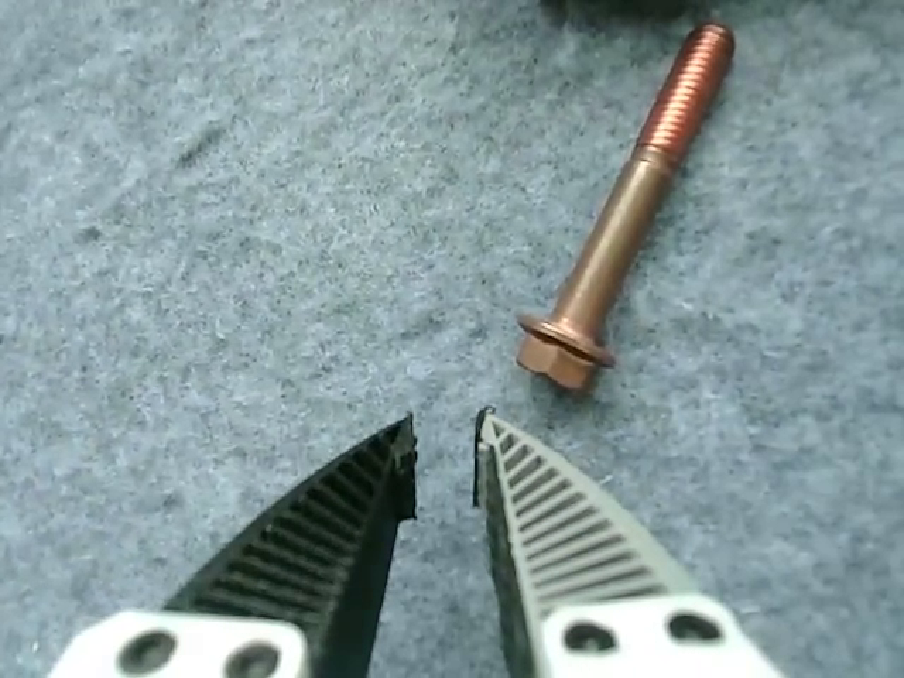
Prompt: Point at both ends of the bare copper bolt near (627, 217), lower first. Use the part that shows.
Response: (548, 379) and (721, 25)

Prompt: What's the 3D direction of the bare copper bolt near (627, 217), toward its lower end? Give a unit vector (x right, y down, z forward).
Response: [-0.44, 0.90, 0.00]

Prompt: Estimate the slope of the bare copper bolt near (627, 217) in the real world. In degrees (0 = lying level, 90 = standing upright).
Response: 6 deg

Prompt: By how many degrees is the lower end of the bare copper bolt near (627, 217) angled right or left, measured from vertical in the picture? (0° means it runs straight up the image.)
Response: 26 deg left

